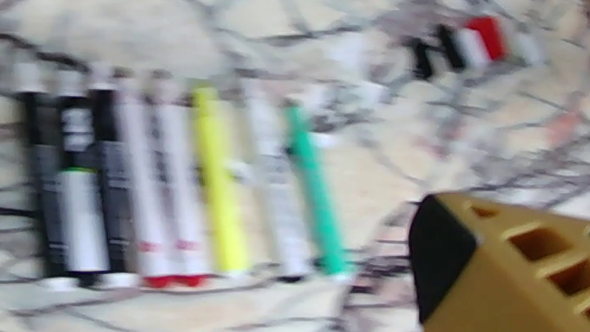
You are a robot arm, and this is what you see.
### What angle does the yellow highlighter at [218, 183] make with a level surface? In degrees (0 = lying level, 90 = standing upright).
0 degrees

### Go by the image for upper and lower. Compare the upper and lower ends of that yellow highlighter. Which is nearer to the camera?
The lower end

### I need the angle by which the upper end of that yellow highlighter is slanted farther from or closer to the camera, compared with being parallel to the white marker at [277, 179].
Farther from the camera by 1 degree

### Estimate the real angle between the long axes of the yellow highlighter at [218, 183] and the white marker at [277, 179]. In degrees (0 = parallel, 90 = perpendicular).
2 degrees

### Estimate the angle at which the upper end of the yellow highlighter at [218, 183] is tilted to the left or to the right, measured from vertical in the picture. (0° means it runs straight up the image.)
To the left by 10 degrees

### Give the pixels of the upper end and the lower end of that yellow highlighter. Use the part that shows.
[201, 86] and [235, 277]

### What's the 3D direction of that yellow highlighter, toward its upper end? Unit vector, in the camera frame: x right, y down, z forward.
[-0.22, -0.96, 0.19]

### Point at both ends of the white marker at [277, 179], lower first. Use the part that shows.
[300, 280] and [252, 75]

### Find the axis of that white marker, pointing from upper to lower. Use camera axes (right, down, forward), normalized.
[0.25, 0.95, -0.17]

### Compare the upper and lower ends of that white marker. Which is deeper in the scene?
The upper end

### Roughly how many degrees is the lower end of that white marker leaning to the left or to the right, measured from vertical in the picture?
To the right by 13 degrees

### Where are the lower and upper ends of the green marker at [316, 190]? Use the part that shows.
[340, 278] and [289, 101]

